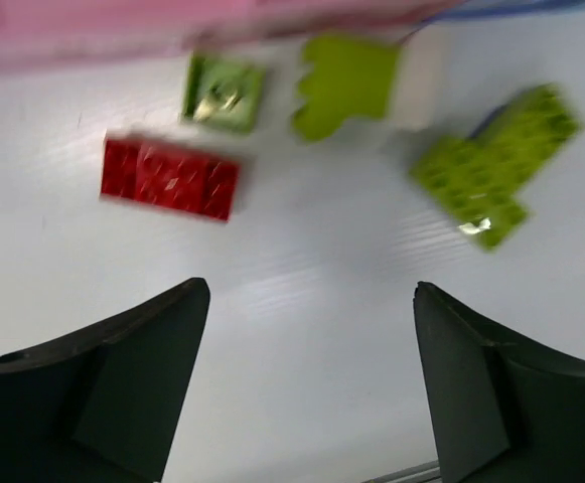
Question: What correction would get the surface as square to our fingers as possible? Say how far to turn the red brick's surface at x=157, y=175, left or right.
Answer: turn it left by 7 degrees

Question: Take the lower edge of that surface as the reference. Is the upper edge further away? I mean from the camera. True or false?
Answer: false

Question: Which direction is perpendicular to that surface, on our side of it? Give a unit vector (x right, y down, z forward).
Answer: [0.02, 0.32, -0.95]

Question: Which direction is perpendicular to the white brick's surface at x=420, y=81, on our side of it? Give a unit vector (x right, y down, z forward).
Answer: [0.04, 0.35, -0.94]

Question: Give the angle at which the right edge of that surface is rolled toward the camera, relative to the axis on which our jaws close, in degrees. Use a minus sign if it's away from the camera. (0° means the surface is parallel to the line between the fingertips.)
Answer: -7

